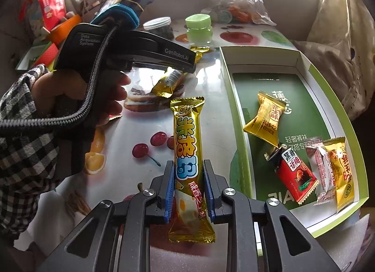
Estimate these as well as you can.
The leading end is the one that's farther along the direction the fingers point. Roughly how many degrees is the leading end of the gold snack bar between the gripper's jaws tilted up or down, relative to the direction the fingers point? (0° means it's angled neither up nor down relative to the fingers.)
45 deg up
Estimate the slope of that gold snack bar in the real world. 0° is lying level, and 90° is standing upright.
4 deg
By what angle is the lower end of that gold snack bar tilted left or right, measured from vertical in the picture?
2 deg right
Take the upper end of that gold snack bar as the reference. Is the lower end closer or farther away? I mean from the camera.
Closer
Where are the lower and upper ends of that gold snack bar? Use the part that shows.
(192, 243) and (186, 97)
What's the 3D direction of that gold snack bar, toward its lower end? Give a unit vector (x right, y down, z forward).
(0.03, 0.89, -0.45)
